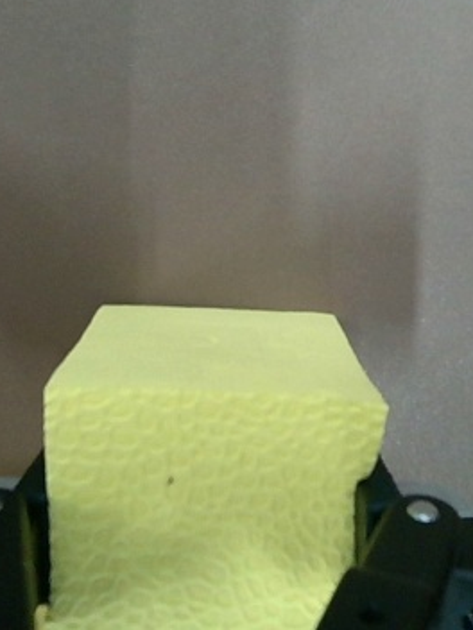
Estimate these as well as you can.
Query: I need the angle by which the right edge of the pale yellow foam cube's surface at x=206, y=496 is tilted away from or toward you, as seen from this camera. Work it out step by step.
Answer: Normal (right, down, forward): x=0.08, y=0.29, z=-0.95
Result: 3° away from me.
